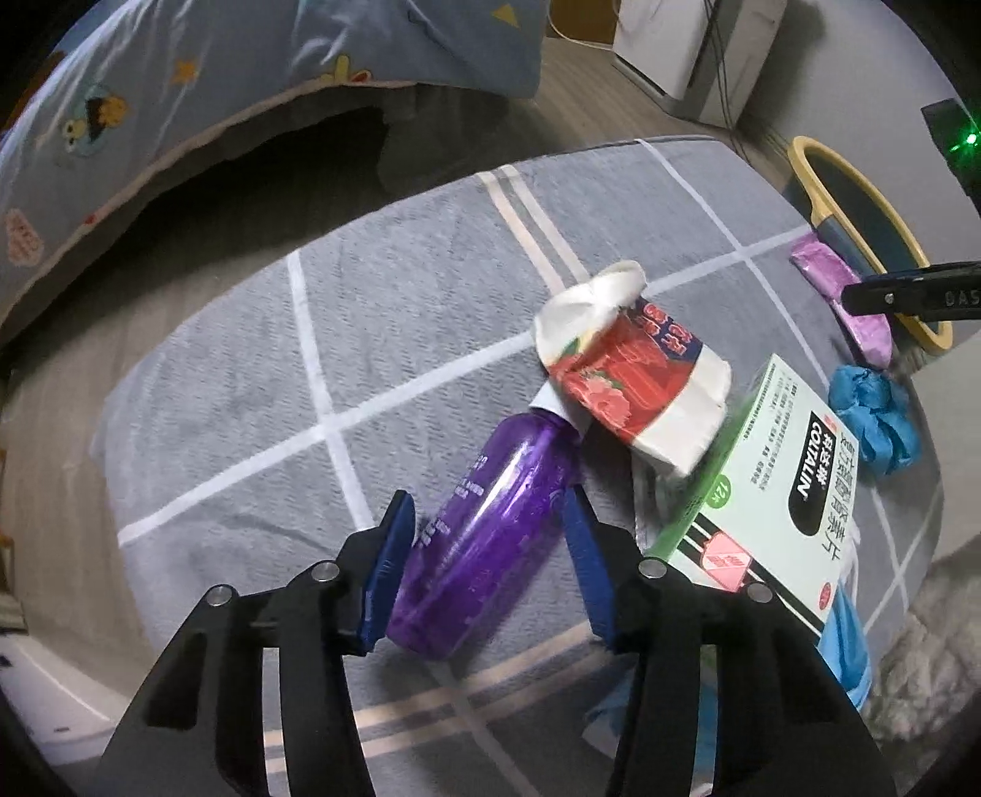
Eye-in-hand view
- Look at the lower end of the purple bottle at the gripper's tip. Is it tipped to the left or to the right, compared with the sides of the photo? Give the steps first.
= Ends: lower <407, 649>; upper <572, 395>
Result: Left.
